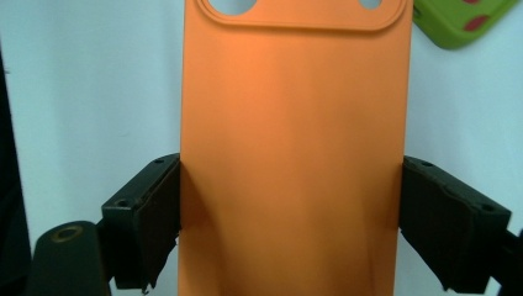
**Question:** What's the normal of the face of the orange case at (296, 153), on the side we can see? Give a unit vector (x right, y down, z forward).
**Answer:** (0.01, 0.04, -1.00)

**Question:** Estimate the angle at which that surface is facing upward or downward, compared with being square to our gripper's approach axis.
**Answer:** up by 15°

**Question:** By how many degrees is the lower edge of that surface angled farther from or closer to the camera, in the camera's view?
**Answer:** farther by 4°

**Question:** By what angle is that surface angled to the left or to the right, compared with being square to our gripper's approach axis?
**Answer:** 0°

